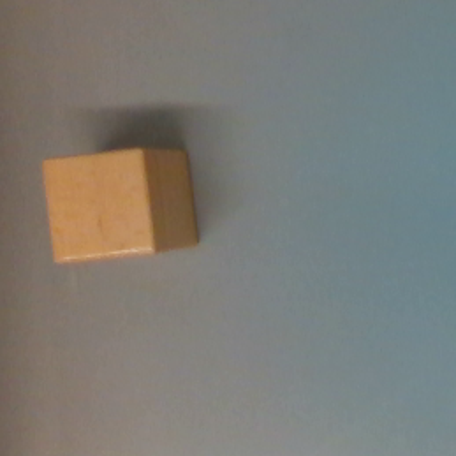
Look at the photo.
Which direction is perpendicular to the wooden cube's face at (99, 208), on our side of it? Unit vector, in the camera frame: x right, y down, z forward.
(-0.36, 0.03, -0.93)
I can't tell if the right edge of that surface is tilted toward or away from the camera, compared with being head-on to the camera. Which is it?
toward
